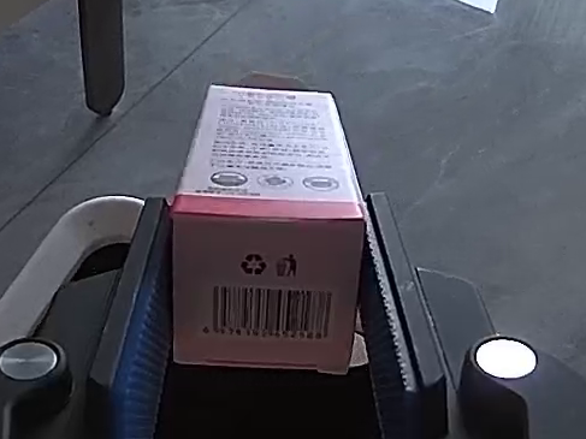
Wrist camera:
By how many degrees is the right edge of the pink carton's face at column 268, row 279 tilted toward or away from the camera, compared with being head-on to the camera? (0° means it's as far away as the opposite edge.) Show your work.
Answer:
Normal (right, down, forward): x=0.05, y=0.47, z=-0.88
Result: Away by 1 deg
